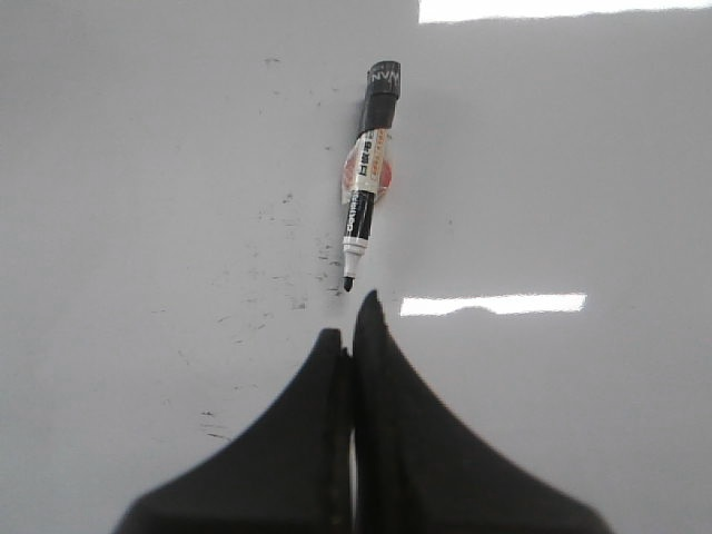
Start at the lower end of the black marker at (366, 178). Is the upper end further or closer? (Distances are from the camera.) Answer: further
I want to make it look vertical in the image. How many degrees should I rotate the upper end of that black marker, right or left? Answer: turn it 10° left
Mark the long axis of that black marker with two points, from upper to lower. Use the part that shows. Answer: (387, 60) and (345, 290)
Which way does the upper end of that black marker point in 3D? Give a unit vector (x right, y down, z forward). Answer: [0.18, -0.98, 0.09]
